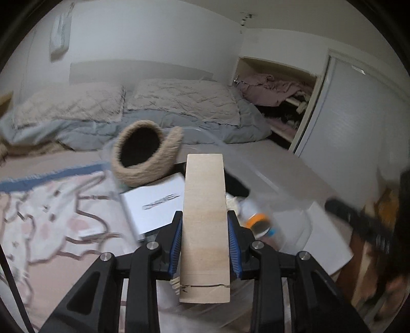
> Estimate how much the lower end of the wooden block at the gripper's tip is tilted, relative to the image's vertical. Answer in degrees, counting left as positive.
-1
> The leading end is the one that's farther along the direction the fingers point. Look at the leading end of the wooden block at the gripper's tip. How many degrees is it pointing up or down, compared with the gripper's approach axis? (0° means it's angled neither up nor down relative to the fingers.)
43 deg up
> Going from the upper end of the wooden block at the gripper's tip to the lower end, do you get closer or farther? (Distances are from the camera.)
Closer
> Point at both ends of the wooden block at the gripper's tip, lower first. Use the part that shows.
(205, 303) and (203, 154)
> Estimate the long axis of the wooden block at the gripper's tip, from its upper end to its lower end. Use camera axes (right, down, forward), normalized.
[0.02, 0.82, -0.57]
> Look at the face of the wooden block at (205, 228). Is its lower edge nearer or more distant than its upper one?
Nearer
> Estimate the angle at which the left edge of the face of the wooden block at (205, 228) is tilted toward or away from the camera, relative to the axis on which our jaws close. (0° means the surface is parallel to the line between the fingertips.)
1 deg toward the camera
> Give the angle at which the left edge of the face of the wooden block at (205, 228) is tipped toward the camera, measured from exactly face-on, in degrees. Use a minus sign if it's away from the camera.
2
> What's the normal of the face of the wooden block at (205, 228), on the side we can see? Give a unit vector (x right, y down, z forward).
[0.04, -0.58, -0.81]
